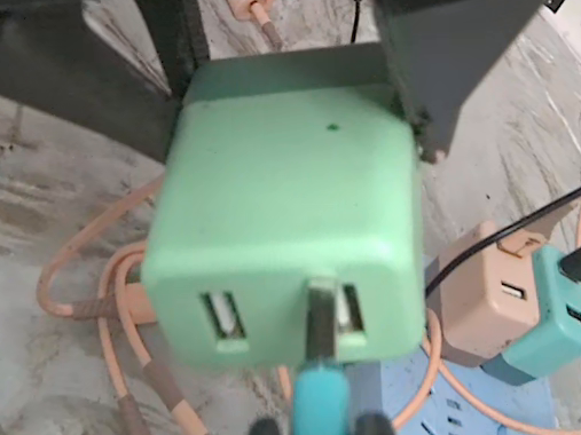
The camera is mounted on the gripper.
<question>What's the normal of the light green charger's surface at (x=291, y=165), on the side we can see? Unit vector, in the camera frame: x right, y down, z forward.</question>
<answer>[-0.19, -0.65, -0.73]</answer>
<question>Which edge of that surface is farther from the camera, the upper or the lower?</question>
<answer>Upper.</answer>
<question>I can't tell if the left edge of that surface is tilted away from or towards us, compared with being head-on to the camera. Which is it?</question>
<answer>Away.</answer>
